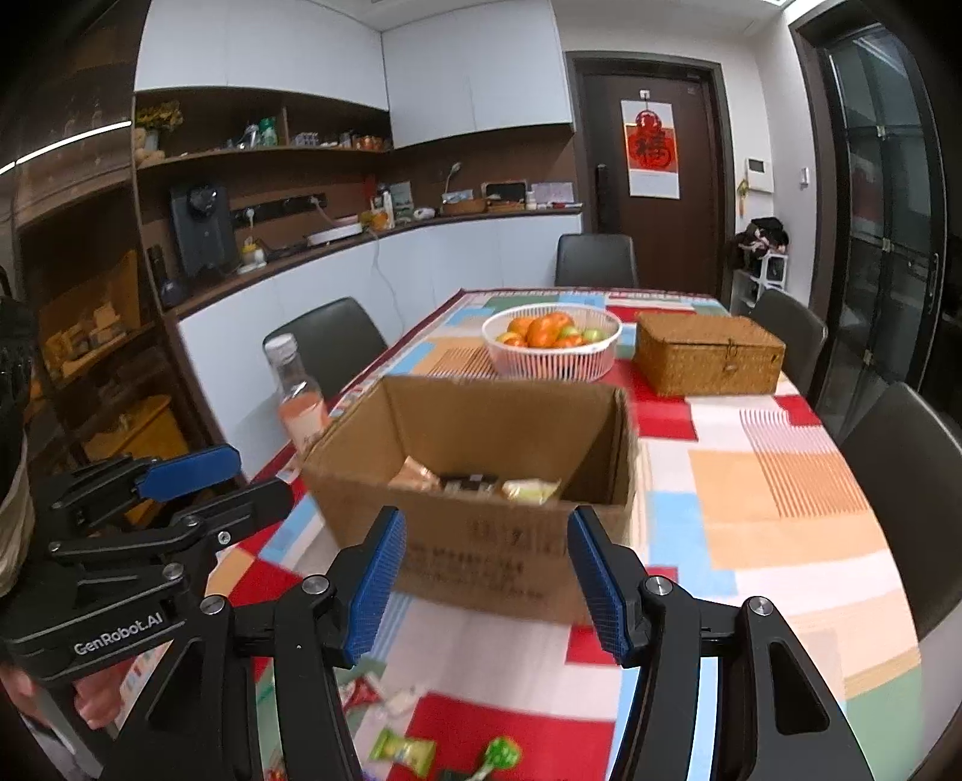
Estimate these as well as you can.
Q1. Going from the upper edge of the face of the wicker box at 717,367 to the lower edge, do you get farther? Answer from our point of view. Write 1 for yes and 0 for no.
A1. 1

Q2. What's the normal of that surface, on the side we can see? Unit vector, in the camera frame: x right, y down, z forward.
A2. [-0.11, 0.45, -0.89]

